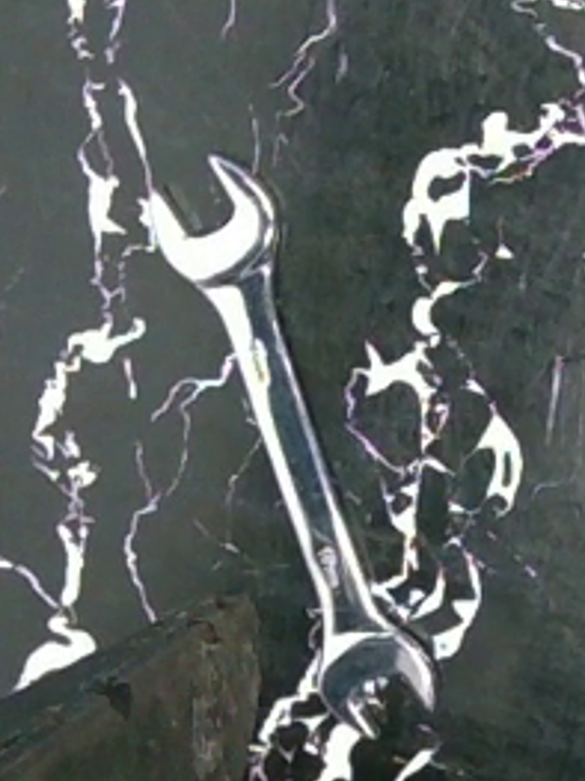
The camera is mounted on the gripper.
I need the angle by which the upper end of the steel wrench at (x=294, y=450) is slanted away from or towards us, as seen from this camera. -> 15° towards
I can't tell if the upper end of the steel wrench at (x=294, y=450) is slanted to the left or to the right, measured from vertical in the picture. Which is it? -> left
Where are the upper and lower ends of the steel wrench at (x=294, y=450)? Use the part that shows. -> (x=199, y=159) and (x=387, y=729)
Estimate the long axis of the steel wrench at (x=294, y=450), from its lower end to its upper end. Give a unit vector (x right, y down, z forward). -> (-0.29, -0.94, -0.20)
